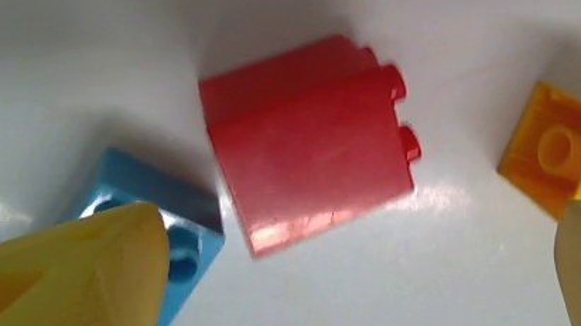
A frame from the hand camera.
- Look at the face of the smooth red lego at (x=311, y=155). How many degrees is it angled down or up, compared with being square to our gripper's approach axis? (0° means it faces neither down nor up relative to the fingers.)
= Up by 13 degrees
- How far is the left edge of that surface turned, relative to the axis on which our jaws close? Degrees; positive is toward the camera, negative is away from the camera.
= 19
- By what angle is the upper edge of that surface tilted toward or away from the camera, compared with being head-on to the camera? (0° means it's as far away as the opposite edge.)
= Toward the camera by 25 degrees
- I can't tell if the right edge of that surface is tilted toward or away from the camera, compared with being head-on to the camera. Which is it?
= Away from the camera
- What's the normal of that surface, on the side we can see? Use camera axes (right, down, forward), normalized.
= [0.21, 0.42, -0.88]
